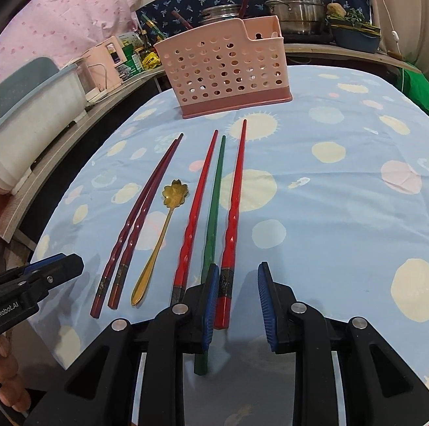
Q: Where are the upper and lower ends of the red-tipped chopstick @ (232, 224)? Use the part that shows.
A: (245, 119) and (221, 329)
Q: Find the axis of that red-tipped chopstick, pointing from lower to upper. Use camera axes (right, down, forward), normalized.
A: [0.15, -0.80, 0.59]
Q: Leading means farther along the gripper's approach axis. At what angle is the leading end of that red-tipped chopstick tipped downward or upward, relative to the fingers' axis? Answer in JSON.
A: {"direction": "up", "degrees": 40}
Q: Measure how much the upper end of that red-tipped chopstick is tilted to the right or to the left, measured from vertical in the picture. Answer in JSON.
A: {"direction": "right", "degrees": 6}
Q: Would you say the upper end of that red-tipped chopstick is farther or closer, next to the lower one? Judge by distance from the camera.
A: Farther
